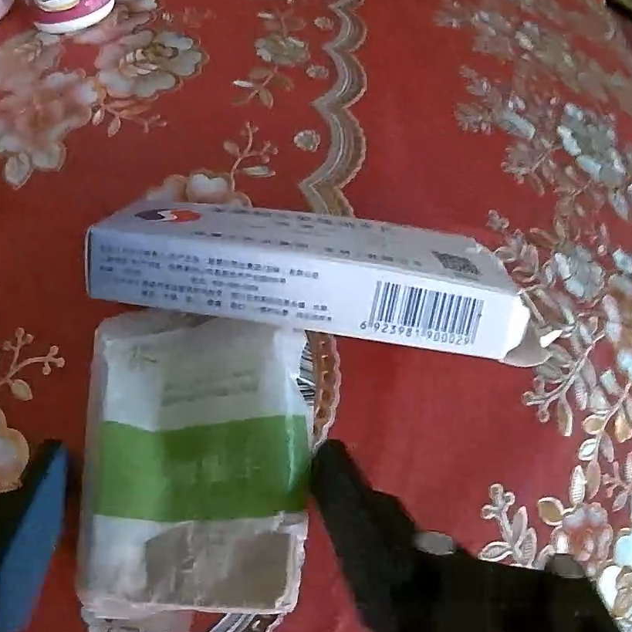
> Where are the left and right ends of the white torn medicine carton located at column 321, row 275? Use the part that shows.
column 86, row 243 and column 551, row 319
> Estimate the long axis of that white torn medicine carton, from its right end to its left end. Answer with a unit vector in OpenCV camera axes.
(-0.98, -0.15, -0.14)
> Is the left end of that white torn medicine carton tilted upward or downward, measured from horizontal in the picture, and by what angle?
Up by 9°.
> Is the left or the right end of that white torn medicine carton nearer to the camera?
Left.
